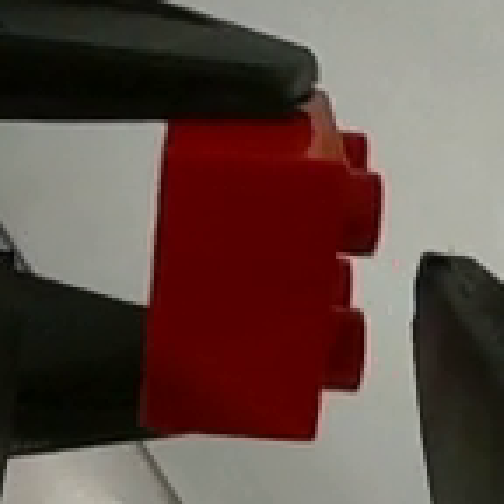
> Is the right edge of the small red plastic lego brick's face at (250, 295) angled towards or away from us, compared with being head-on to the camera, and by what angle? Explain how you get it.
Normal (right, down, forward): (-0.01, 0.26, -0.96)
Result: towards us by 1 deg
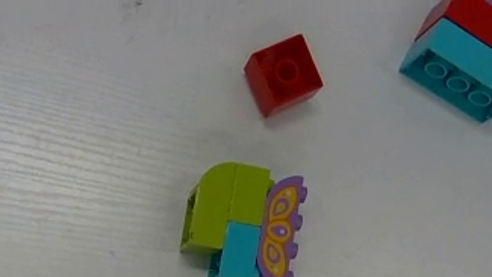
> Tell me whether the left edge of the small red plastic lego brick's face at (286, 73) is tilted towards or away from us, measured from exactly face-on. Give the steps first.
Normal (right, down, forward): (0.28, -0.23, -0.93)
Result: towards us
